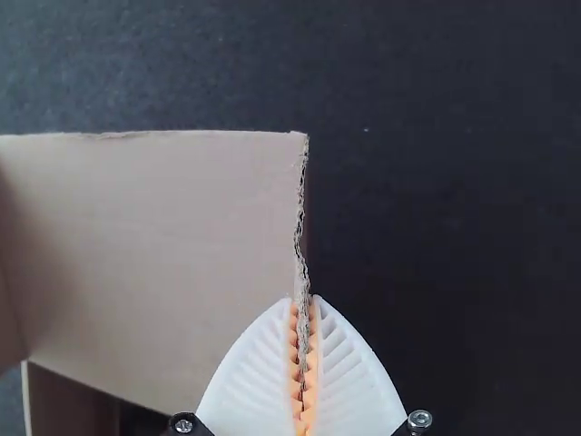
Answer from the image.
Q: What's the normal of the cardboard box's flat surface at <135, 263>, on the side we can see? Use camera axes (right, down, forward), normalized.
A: x=-0.28, y=0.17, z=-0.94
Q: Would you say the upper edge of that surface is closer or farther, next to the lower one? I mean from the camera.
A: closer
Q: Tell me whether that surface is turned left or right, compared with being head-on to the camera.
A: left
